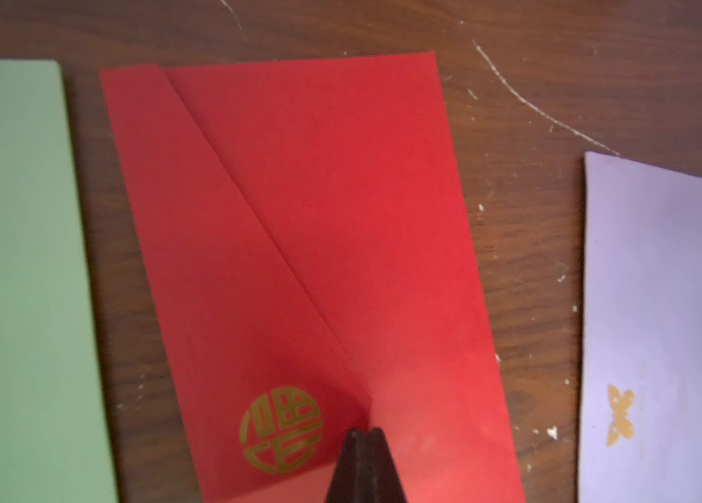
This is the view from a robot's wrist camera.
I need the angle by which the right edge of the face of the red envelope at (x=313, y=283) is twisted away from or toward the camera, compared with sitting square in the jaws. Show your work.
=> Normal (right, down, forward): x=0.21, y=-0.12, z=-0.97
Line between the fingertips: x=1.00, y=-0.01, z=-0.04
Result: 14° away from the camera
